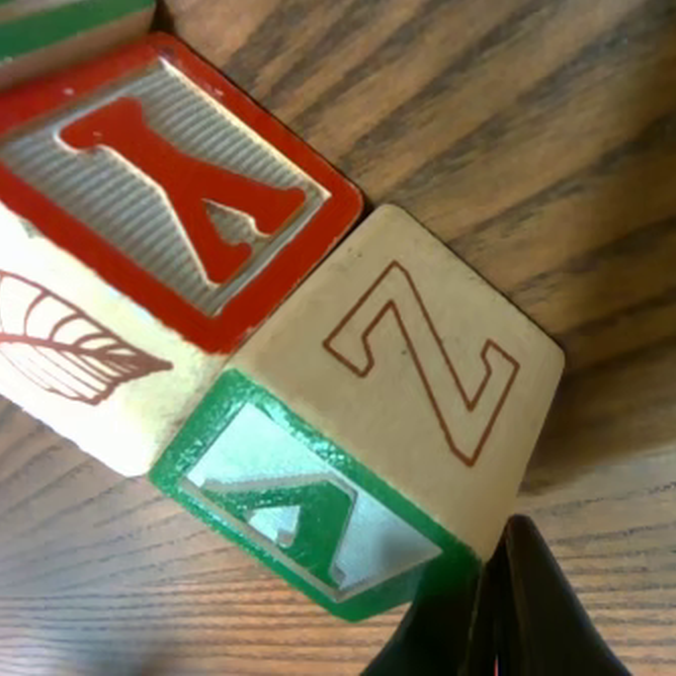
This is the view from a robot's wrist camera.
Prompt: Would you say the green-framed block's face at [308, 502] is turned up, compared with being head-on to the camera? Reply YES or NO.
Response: NO

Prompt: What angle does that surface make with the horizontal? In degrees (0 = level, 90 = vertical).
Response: 7°

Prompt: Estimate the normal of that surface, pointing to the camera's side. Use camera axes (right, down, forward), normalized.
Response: [-0.39, 0.56, -0.73]

